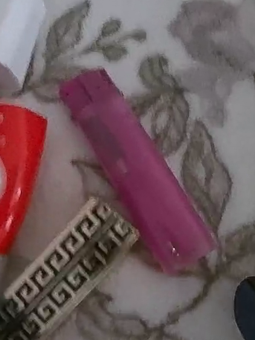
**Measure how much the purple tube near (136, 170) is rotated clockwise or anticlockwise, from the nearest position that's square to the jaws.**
32 degrees anticlockwise.

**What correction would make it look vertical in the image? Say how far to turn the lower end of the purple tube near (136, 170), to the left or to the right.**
Turn it 30 degrees to the left.

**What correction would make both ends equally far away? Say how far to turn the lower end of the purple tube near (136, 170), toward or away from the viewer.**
Turn it 17 degrees away from the viewer.

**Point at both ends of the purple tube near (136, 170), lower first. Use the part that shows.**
(192, 269) and (78, 72)

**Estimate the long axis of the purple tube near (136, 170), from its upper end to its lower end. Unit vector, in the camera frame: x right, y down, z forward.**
[0.48, 0.83, -0.28]

